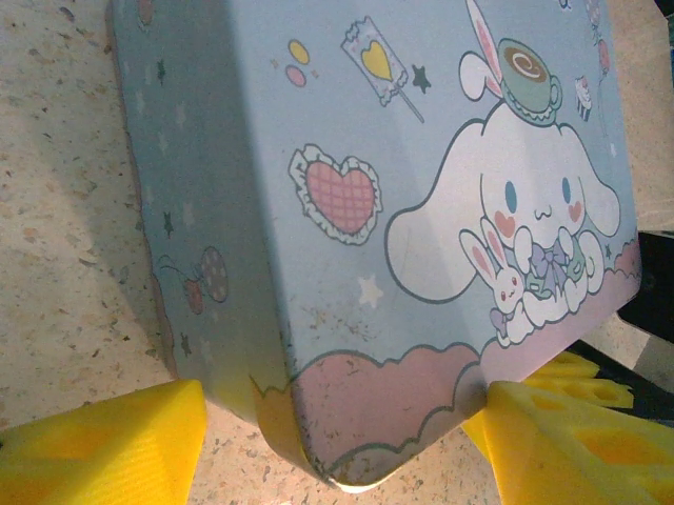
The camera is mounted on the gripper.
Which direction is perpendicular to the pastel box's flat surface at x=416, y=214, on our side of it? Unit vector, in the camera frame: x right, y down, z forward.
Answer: (0.60, -0.08, -0.79)
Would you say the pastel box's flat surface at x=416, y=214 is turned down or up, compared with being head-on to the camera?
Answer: Up
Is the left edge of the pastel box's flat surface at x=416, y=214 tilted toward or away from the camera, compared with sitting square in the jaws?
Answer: Toward the camera
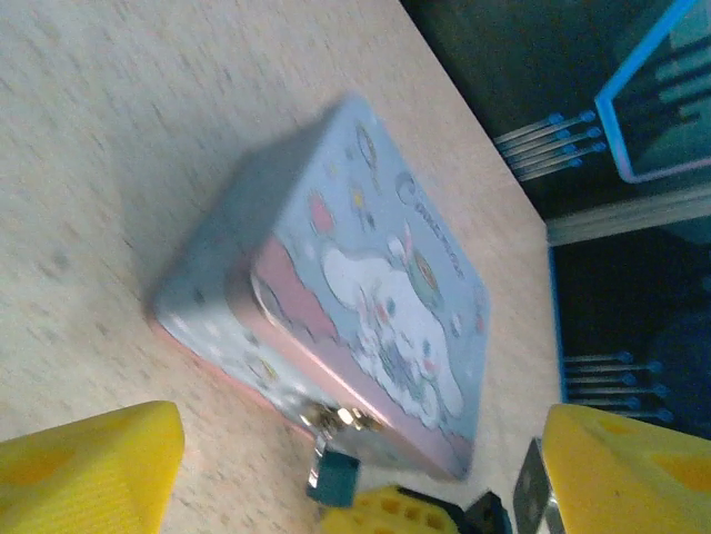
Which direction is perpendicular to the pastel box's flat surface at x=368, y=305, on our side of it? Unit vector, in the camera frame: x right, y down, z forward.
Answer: (0.78, -0.18, -0.60)
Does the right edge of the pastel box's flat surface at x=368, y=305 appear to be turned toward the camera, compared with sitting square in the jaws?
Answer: No
